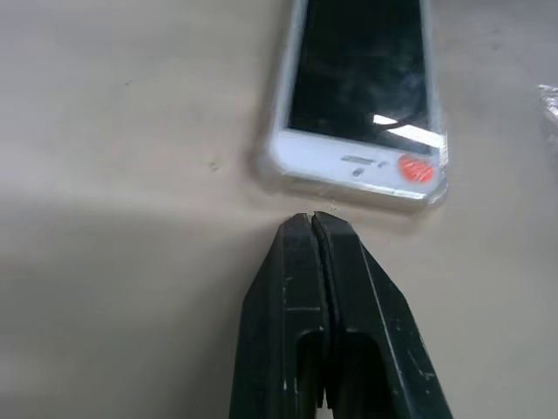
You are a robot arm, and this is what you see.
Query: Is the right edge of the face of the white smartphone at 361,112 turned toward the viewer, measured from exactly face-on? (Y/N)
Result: N
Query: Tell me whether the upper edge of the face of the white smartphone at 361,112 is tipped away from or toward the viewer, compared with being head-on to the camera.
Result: away from the viewer
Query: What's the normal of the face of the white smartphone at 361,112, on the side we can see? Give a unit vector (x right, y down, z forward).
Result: (0.11, -0.41, -0.90)
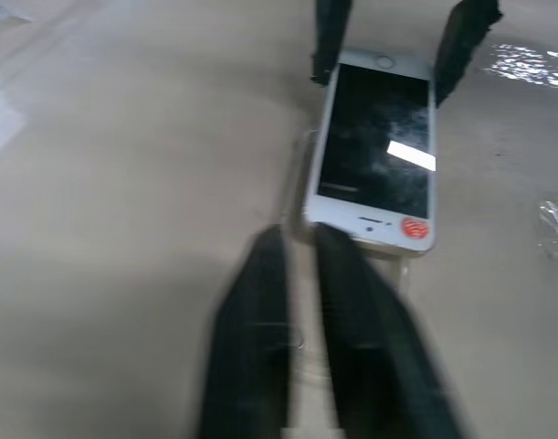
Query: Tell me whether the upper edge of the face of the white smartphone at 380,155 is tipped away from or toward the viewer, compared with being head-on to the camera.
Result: away from the viewer
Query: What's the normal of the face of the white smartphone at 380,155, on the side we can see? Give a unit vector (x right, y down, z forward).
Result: (0.03, -0.44, -0.90)
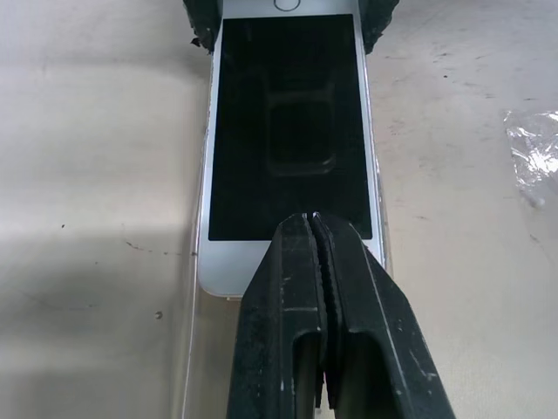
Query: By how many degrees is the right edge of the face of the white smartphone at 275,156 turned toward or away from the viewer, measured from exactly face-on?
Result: toward the viewer by 3°
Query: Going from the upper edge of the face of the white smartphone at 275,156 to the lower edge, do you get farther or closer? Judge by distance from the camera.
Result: closer
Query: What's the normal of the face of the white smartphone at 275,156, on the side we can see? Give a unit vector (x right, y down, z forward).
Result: (-0.03, -0.34, -0.94)
